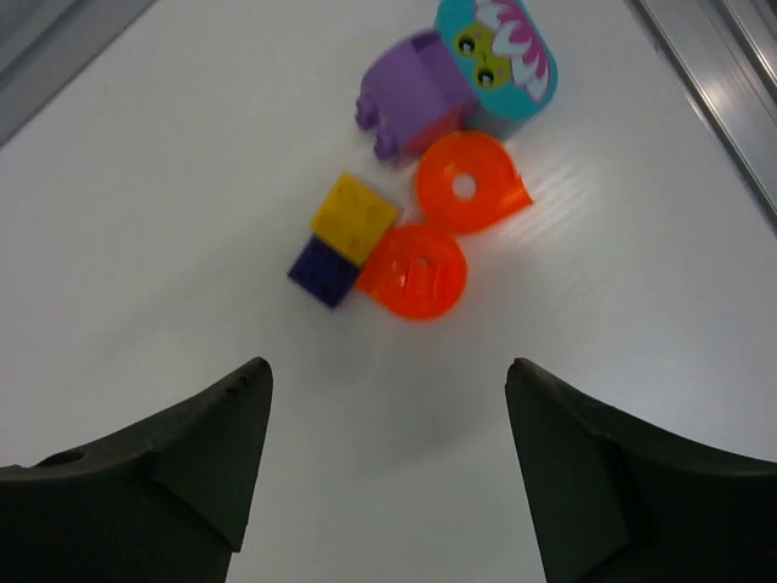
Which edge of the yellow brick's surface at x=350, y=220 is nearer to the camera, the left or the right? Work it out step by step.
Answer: Normal (right, down, forward): x=-0.10, y=0.14, z=-0.98
Result: Right
